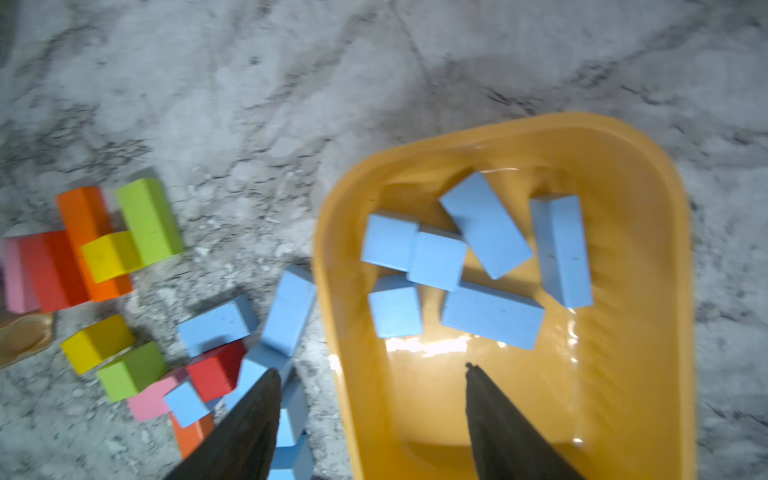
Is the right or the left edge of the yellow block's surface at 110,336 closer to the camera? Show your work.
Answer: Normal (right, down, forward): [0.88, -0.43, -0.20]
Result: Left.
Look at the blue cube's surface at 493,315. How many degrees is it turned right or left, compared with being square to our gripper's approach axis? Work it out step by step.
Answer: Normal (right, down, forward): [-0.11, 0.18, -0.98]
Fingers: [-0.02, -0.47, 0.88]
Result: 8° left.
